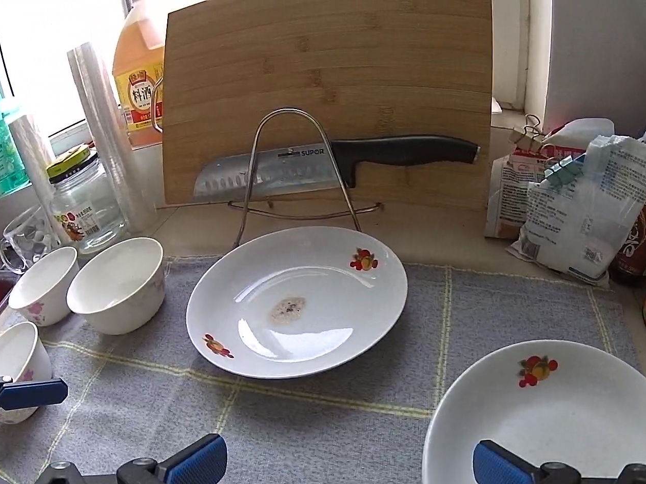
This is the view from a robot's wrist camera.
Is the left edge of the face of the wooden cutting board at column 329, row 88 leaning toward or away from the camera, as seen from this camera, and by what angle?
17 degrees away

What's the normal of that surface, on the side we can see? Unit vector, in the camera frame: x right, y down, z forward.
(-0.30, 0.18, -0.94)

